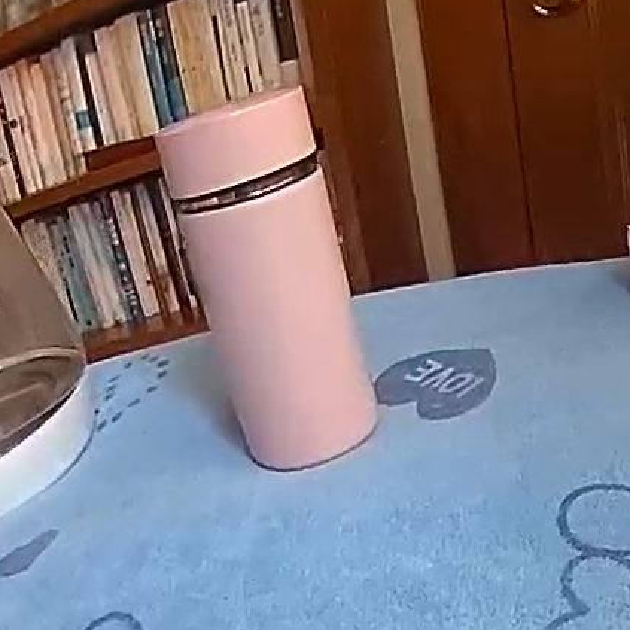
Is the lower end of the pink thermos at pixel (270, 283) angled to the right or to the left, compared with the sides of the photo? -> Right.
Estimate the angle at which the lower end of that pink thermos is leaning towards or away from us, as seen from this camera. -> Away by 17°.
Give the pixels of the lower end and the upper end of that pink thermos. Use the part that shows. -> (319, 465) and (230, 102)
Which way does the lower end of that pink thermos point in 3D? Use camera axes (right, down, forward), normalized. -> x=0.24, y=0.92, z=0.32
